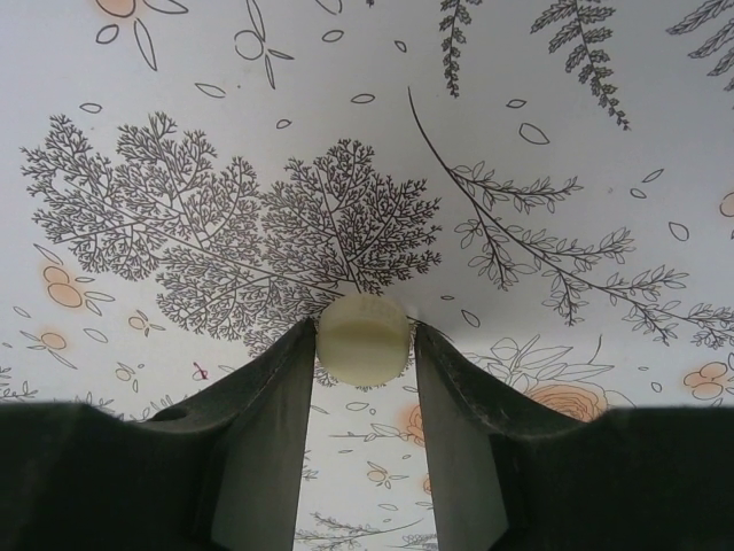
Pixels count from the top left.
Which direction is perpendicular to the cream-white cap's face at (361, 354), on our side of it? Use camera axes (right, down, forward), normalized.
[-0.05, 0.48, -0.88]
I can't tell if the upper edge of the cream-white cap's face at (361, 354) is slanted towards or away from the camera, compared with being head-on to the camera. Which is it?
Towards.
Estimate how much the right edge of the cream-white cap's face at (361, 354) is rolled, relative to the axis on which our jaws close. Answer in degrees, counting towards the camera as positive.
3
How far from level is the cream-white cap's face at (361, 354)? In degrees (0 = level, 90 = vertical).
4 deg.
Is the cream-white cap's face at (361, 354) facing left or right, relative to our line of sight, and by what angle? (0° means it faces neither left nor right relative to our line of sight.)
5 deg left.
